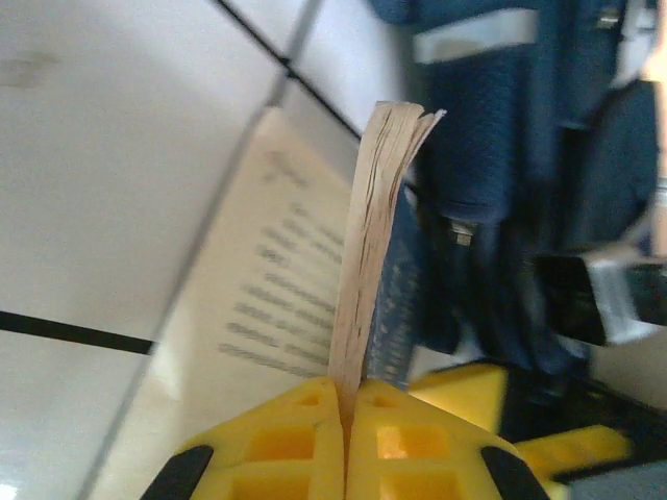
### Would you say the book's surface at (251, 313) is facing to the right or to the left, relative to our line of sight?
right

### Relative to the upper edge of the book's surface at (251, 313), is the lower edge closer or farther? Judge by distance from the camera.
farther

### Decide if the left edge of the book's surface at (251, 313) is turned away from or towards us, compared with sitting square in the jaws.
towards

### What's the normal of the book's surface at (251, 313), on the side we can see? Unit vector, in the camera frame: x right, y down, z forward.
(0.75, 0.10, -0.66)

